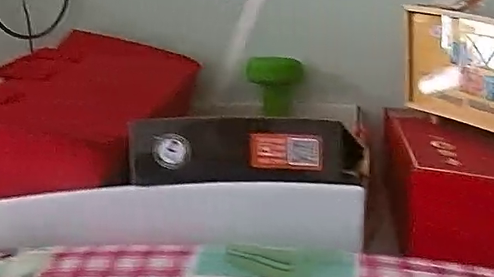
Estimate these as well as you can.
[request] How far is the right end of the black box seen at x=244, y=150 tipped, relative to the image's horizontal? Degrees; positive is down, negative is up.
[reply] 1
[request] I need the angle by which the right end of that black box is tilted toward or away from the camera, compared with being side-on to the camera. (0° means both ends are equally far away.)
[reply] 3° toward the camera
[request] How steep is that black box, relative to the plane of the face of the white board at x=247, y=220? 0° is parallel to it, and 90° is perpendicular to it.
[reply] 7°
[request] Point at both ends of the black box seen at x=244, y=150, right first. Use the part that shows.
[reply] x=361, y=156 and x=126, y=153
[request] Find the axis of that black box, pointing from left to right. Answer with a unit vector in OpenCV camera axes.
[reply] x=1.00, y=0.00, z=-0.05
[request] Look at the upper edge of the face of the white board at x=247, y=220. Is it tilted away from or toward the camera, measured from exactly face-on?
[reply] Toward the camera
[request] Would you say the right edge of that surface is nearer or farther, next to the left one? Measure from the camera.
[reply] Nearer
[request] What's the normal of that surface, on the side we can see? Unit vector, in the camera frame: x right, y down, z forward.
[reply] x=-0.17, y=0.10, z=-0.98
